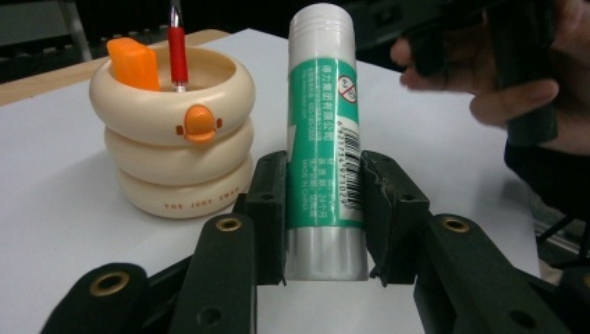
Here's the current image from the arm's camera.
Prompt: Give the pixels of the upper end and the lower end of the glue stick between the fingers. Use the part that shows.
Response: 320,3 and 328,280

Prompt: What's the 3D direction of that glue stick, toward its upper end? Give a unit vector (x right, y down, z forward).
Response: x=0.00, y=-0.95, z=0.31

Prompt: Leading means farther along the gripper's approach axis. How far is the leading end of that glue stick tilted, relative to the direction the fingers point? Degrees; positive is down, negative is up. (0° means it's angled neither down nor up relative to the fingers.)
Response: -55

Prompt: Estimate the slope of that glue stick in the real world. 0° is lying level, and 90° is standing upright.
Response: 32 deg

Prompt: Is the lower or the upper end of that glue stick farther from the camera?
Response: Upper

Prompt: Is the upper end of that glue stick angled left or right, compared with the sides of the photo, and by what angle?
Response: Left by 2 deg

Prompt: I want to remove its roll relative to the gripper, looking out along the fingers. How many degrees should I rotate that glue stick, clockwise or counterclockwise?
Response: 0 deg

